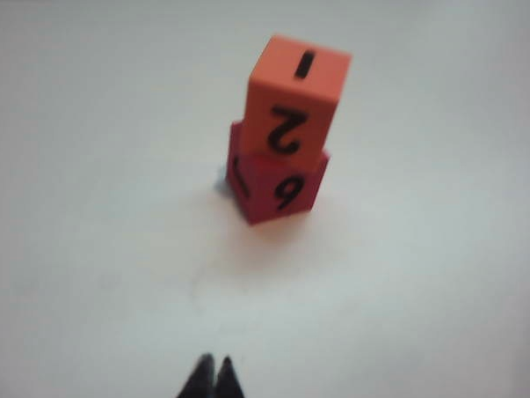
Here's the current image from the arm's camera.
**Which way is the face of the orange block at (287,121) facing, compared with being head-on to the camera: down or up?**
down

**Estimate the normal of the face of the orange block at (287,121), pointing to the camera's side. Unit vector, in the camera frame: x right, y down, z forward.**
[-0.24, 0.70, -0.67]

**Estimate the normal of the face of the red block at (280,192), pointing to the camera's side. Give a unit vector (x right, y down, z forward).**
[0.32, 0.72, -0.62]

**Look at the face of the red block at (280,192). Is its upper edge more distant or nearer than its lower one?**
nearer

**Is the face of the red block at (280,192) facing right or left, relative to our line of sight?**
right

